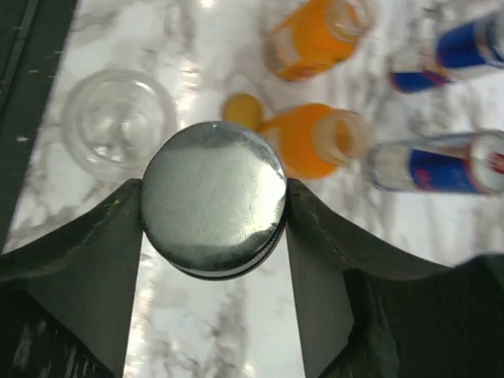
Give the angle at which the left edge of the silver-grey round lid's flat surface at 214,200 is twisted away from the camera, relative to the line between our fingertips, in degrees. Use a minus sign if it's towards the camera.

3

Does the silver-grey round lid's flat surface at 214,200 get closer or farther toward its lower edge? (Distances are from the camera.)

Closer

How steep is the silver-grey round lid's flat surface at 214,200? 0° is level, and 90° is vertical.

25 degrees

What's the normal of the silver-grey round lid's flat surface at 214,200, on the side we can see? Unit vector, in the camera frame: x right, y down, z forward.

x=-0.01, y=-0.19, z=-0.98

